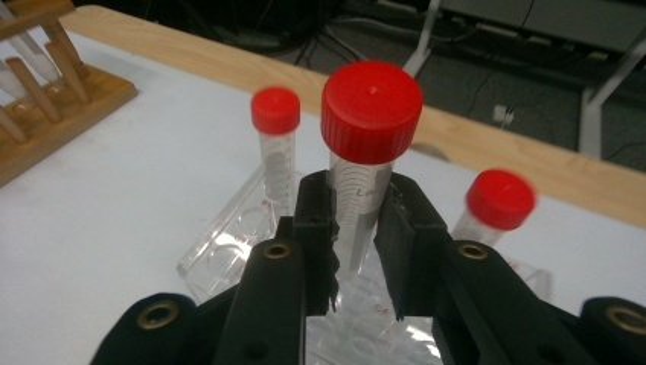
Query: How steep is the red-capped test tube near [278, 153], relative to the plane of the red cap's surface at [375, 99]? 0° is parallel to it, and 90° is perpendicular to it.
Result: 77 degrees
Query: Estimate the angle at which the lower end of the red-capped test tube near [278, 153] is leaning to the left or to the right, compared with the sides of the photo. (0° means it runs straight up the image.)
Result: To the right by 5 degrees
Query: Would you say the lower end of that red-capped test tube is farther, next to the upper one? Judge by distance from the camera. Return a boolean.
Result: True
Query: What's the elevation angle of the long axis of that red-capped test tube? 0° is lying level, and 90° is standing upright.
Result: 89 degrees
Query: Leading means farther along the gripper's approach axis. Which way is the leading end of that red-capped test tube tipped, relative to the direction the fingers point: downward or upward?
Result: Downward
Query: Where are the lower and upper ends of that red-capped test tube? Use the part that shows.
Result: [283, 217] and [272, 87]
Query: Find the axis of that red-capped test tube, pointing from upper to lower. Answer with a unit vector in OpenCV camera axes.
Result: (-0.04, 0.65, 0.76)
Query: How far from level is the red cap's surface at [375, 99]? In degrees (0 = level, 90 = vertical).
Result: 12 degrees
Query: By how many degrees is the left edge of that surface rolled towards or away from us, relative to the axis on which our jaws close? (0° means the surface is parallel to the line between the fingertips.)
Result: Away from us by 2 degrees
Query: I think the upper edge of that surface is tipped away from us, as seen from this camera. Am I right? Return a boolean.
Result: True
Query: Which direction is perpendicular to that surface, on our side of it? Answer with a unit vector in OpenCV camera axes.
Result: (-0.02, -0.47, -0.88)
